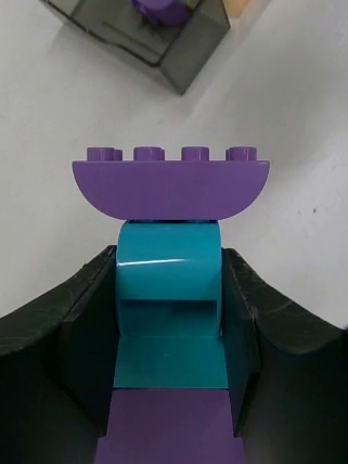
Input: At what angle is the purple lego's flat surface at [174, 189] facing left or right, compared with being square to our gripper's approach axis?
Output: left by 1 degree
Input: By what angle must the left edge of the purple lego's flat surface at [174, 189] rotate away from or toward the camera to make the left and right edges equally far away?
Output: turn it toward the camera by 3 degrees
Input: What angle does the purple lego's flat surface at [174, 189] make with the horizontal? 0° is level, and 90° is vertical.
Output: 26 degrees
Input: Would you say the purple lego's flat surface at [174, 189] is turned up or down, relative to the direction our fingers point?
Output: up
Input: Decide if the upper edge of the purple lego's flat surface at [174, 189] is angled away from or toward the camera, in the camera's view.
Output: toward
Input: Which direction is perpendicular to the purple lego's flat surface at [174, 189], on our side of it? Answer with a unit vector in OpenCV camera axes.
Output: [-0.05, 0.26, -0.96]
